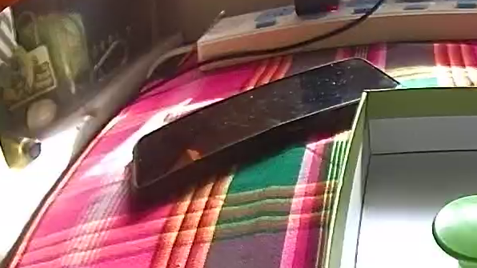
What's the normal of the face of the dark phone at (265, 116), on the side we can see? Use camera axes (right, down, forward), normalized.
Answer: [-0.25, -0.87, -0.42]
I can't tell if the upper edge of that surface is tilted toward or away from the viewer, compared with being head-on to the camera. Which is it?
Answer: away from the viewer
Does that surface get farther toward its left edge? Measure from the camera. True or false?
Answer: true
